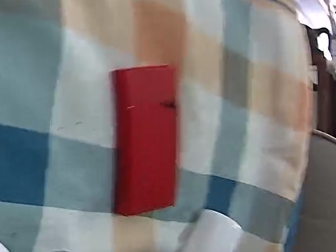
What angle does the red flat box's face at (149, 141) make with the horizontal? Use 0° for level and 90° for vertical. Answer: 3 degrees
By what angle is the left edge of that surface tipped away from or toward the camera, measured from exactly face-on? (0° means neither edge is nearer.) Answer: 42 degrees toward the camera
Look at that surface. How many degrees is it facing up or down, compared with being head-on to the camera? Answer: 6 degrees down
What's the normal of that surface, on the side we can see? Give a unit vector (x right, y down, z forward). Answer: x=0.71, y=0.04, z=-0.70
